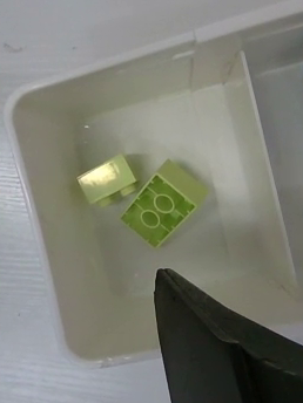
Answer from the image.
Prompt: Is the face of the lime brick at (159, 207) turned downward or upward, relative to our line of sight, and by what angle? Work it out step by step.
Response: Normal (right, down, forward): x=-0.37, y=0.38, z=-0.84
Result: Downward by 25 deg.

